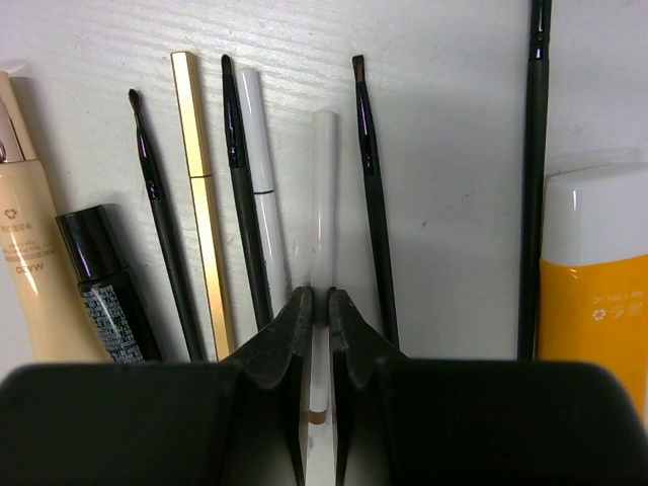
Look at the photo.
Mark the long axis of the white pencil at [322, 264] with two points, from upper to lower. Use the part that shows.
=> [325, 111] and [318, 423]
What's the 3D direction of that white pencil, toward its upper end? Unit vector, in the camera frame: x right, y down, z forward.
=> x=0.02, y=-0.96, z=-0.26
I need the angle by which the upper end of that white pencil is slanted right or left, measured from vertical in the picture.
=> 1° right.
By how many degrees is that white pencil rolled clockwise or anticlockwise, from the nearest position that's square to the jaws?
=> 2° clockwise.
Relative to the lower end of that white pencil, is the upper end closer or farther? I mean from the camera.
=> Closer.
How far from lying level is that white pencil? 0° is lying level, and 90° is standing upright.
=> 1°.
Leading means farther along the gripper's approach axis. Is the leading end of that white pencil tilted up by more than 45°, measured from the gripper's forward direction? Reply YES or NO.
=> YES
